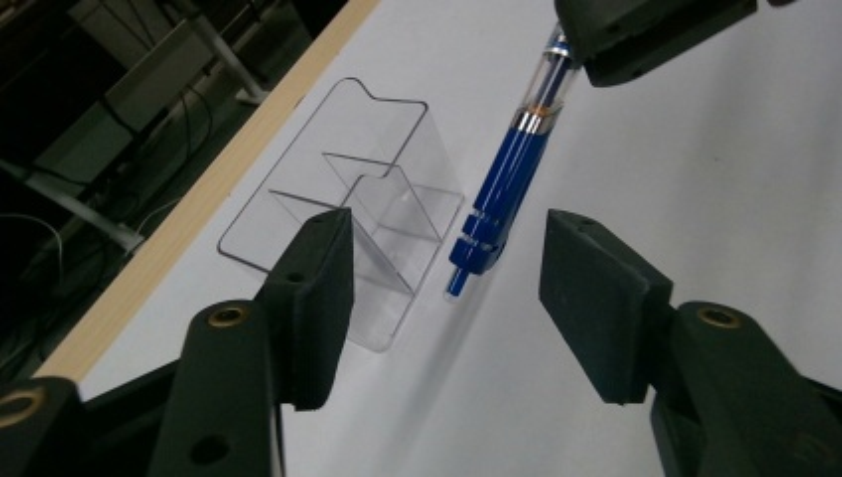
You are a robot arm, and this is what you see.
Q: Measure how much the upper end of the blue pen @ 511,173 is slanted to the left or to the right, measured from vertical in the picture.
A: to the right by 23°
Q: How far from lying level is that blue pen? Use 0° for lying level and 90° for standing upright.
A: 28°
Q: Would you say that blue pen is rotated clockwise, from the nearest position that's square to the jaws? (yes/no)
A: yes
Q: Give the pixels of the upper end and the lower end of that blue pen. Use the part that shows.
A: 572,31 and 457,297
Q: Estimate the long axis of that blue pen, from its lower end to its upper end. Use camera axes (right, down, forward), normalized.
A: x=0.38, y=-0.92, z=-0.14
